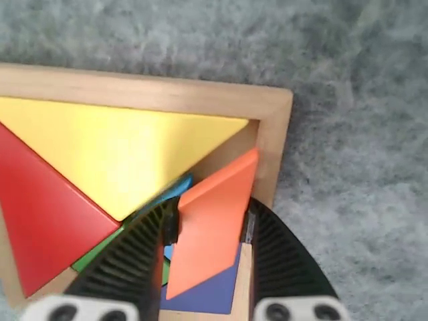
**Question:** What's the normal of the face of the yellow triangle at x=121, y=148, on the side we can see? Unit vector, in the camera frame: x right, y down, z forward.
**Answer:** (-0.07, 0.43, -0.90)

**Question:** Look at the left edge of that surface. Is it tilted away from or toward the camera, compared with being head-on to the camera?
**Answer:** away

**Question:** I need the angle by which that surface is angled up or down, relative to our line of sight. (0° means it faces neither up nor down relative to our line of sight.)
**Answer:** down by 25°

